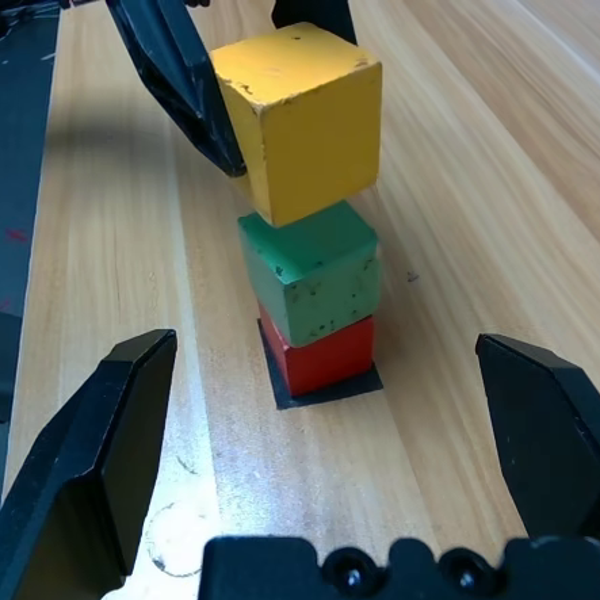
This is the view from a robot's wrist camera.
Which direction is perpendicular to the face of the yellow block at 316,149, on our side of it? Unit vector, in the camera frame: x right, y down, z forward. (0.47, 0.54, -0.70)
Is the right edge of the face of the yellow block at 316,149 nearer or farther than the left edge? farther
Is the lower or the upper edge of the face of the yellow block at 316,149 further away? the lower edge
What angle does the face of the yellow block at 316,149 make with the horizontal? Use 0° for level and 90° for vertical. 81°
